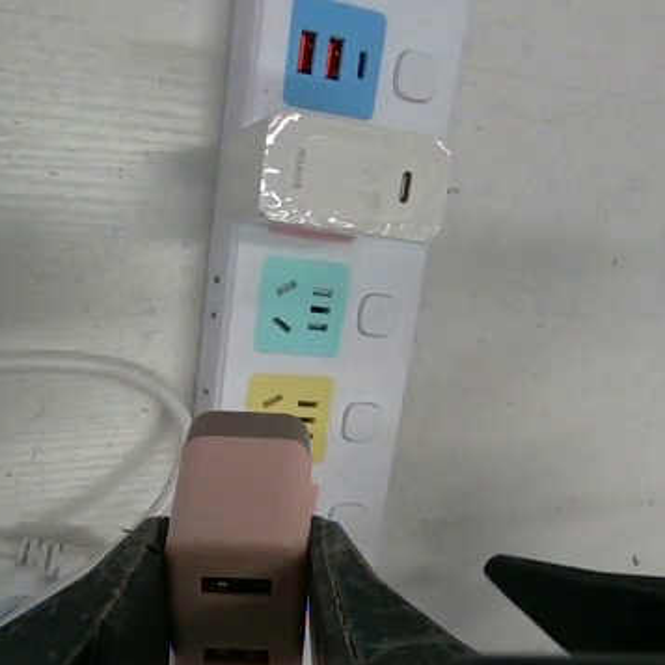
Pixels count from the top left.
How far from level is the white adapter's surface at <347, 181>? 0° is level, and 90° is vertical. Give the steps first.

Normal (right, down, forward): [0.35, 0.13, -0.93]
Up: [0.40, 0.14, -0.91]
Result: 3 degrees

